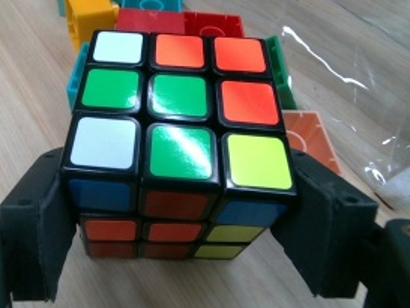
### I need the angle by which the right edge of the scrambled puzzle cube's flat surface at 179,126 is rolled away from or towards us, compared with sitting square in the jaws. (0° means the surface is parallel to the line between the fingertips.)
2° away

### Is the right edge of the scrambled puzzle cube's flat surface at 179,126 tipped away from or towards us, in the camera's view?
away

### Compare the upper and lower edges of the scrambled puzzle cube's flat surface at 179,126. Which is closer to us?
lower

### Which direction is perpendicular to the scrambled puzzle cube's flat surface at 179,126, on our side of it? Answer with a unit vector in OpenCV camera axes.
[0.21, -0.51, -0.84]

